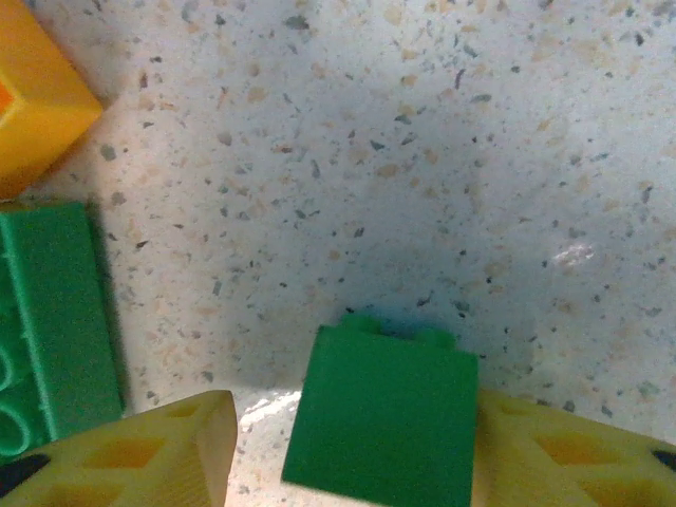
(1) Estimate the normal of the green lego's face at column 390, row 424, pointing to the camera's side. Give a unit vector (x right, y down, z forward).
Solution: [0.01, -0.40, -0.92]
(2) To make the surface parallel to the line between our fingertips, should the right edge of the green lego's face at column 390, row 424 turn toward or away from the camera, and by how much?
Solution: Turn it toward the camera by 1 degree
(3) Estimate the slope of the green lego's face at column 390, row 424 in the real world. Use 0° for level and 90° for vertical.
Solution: 40 degrees
